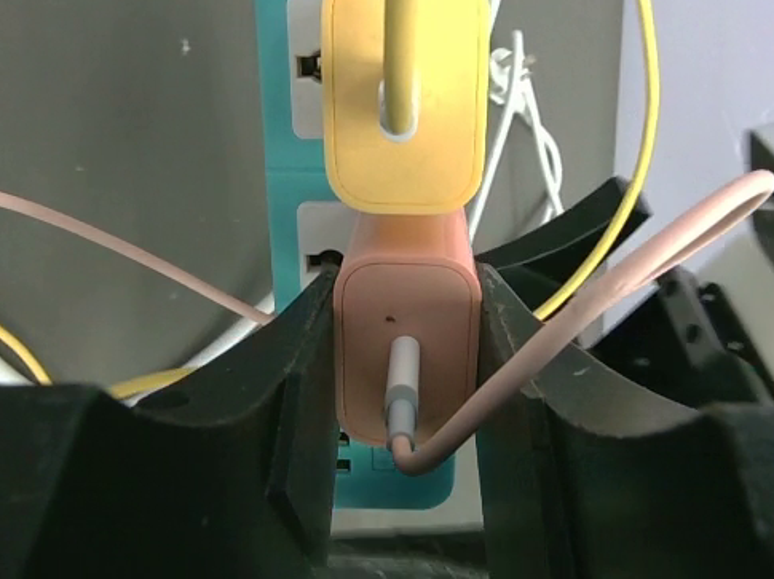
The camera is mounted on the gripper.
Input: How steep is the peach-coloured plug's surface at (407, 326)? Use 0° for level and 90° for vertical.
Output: 57°.
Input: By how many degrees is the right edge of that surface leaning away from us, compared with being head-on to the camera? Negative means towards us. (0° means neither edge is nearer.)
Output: -4
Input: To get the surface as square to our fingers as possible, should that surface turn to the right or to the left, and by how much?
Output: Turn it 3° right.
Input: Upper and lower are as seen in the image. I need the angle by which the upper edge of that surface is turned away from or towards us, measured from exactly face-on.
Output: 30° towards.
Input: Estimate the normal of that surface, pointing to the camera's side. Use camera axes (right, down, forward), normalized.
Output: x=-0.08, y=0.46, z=-0.89
